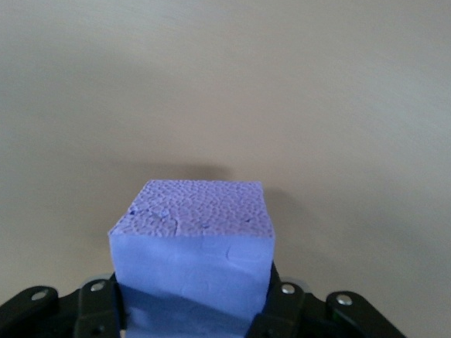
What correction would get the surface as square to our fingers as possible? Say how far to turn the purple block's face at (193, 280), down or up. turn it up by 13 degrees
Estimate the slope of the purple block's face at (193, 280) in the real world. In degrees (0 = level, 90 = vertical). 9 degrees
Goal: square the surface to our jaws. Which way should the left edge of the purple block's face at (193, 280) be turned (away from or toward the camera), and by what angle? 0 degrees
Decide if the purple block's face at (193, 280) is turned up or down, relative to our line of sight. down
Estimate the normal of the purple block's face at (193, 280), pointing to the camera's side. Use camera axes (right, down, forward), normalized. (0.02, 0.35, -0.94)
